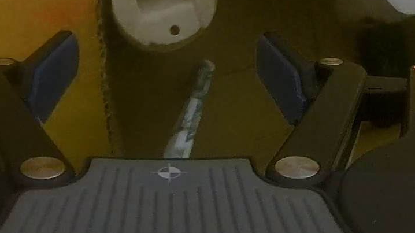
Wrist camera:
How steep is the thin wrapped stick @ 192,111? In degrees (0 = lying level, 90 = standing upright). 40°.
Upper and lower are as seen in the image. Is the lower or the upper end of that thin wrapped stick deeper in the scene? Upper.
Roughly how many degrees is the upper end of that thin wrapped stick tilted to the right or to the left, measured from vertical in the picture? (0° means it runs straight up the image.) Right by 19°.
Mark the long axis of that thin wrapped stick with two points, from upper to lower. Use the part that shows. 209,61 and 175,161
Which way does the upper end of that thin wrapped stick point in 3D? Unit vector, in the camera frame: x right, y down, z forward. [0.20, -0.71, 0.68]
